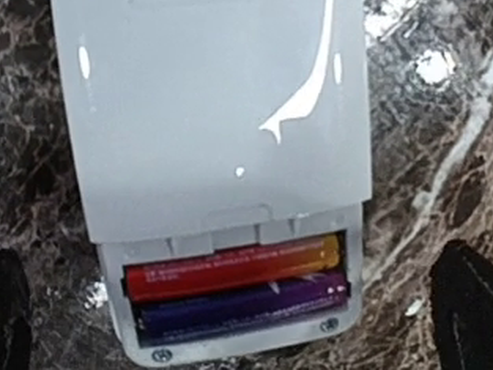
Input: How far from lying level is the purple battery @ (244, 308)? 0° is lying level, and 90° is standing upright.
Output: 1°
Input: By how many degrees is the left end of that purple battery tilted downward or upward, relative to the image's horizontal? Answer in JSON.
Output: {"direction": "down", "degrees": 10}
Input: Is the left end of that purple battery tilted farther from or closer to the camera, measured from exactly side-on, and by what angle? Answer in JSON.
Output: {"direction": "closer", "degrees": 7}
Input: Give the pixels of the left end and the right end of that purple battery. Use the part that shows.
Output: (139, 322) and (348, 286)
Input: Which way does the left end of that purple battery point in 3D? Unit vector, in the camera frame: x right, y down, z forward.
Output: (-0.98, 0.15, -0.16)
